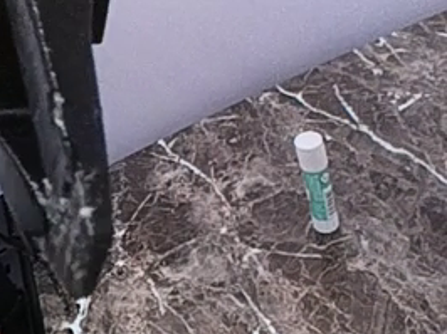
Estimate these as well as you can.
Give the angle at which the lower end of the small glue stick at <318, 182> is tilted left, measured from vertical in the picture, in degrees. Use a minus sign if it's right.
-12
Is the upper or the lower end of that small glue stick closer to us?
the upper end
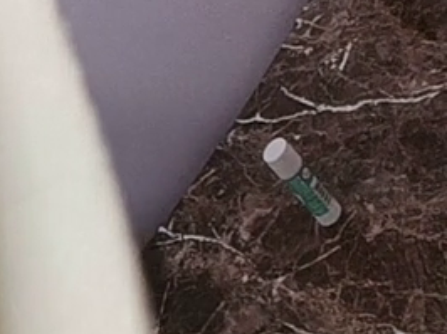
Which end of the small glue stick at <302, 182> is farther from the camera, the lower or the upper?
the lower end
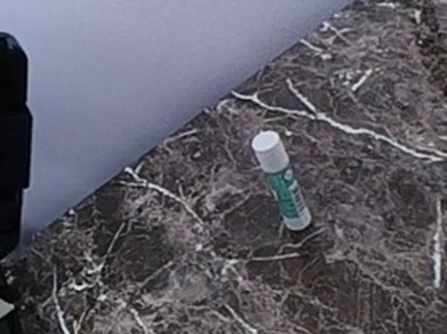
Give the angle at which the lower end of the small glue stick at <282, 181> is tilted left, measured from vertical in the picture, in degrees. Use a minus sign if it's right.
-22
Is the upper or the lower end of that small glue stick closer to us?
the upper end
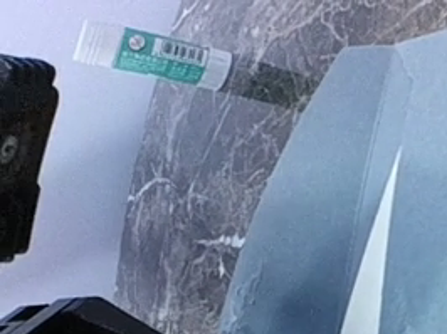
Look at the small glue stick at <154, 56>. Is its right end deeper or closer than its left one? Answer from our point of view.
deeper
